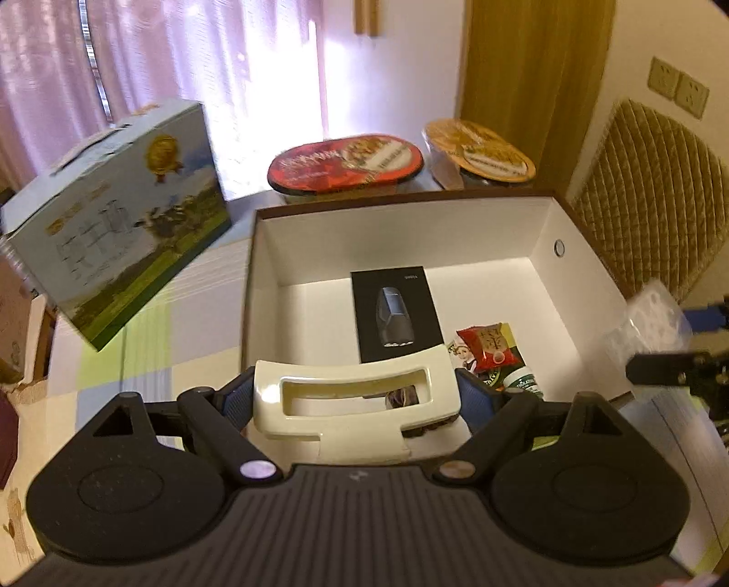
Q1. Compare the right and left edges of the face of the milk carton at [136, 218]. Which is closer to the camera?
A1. the left edge

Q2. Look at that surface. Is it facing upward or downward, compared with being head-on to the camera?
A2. downward

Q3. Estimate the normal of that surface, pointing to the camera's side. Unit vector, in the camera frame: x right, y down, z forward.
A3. (0.85, 0.42, -0.31)

